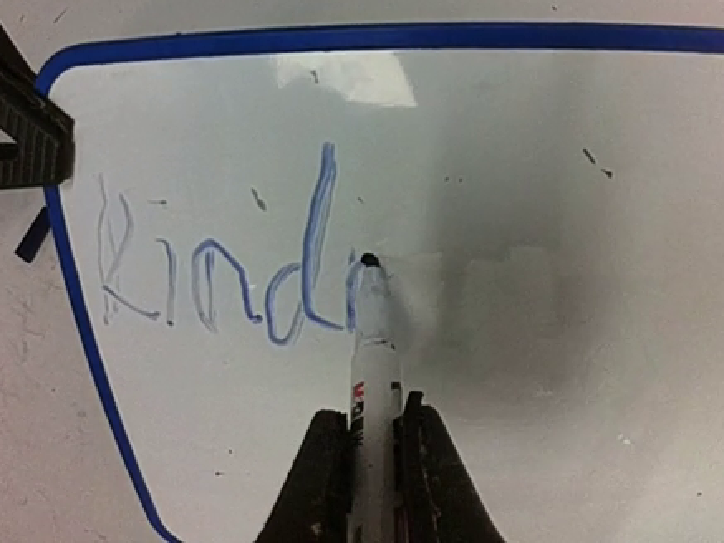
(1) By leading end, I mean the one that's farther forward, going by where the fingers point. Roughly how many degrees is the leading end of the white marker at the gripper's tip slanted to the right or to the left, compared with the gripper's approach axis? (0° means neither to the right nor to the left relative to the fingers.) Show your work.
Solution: Ends: upper (x=377, y=254); lower (x=372, y=542)
Axis, lower to upper (right, down, forward): [0.03, -0.46, 0.89]
Fingers: [0.01, -0.63, 0.78]
Result: 1 deg right
